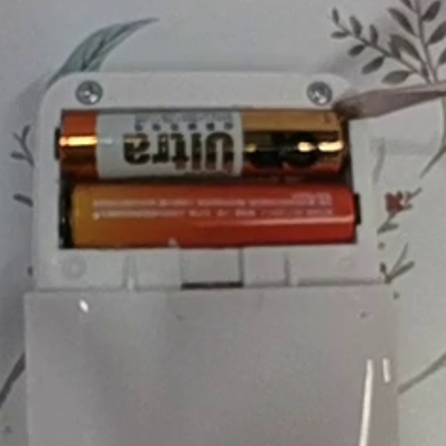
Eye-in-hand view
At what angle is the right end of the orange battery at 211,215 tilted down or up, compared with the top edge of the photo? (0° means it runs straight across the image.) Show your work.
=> Ends: right 355,213; left 67,218
Result: 1° up
